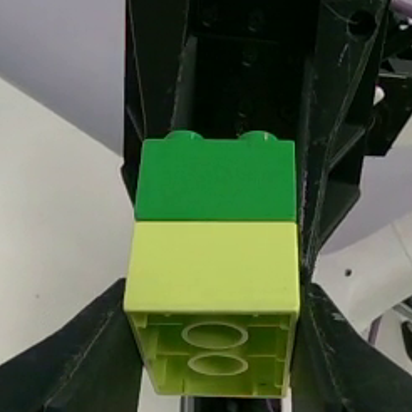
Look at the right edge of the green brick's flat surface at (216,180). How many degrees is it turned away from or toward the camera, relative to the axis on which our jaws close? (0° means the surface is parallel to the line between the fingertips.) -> toward the camera by 4 deg
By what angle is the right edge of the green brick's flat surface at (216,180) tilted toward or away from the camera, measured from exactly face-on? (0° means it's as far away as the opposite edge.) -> toward the camera by 6 deg
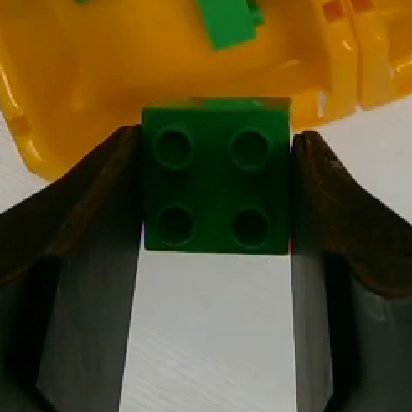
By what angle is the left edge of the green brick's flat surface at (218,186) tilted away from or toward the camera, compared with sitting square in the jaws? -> away from the camera by 4 deg
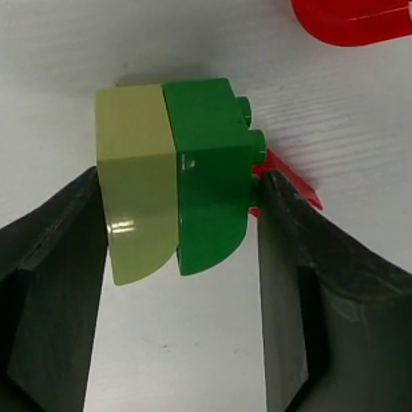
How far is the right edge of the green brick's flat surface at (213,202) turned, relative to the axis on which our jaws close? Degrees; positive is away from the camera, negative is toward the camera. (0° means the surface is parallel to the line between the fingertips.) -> 9
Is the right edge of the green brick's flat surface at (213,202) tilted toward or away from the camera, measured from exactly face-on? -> away from the camera
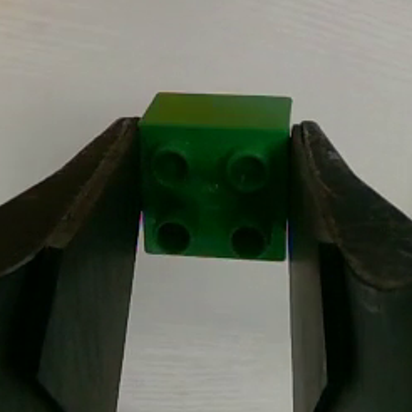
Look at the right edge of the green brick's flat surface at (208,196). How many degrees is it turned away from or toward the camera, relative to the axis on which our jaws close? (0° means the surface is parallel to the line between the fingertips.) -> toward the camera by 4 deg
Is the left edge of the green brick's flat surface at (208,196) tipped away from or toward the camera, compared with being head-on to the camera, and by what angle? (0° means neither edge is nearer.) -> away from the camera by 7 deg
